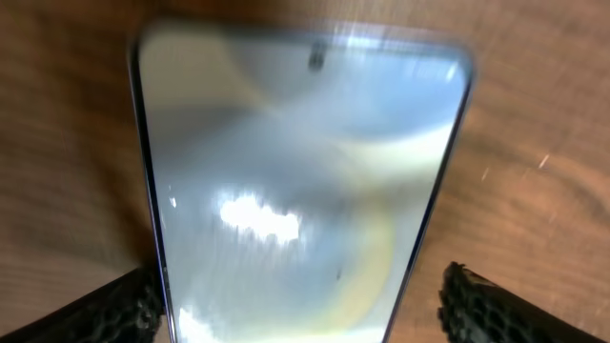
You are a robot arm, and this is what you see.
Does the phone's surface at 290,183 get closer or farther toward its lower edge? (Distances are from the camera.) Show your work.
Normal (right, down, forward): [0.13, 0.44, -0.89]
Result: farther

